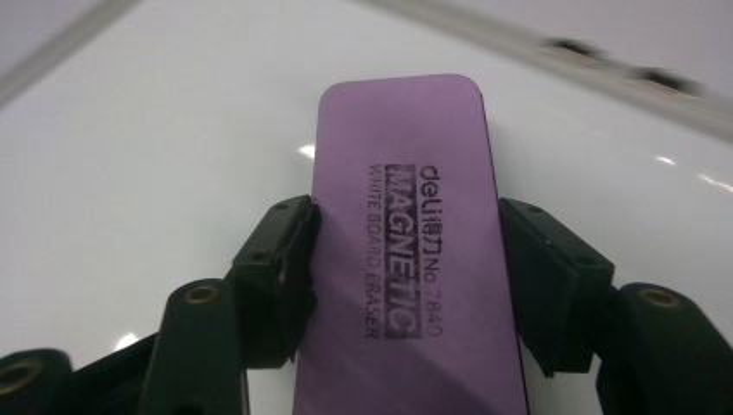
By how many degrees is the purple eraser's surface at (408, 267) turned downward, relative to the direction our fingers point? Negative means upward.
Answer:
-40
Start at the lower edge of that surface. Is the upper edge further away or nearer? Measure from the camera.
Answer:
Further away
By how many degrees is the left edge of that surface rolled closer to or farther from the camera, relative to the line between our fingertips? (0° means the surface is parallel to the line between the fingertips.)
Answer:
Farther from the camera by 7°
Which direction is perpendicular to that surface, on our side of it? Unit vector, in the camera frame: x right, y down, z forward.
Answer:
x=-0.11, y=-0.37, z=-0.92
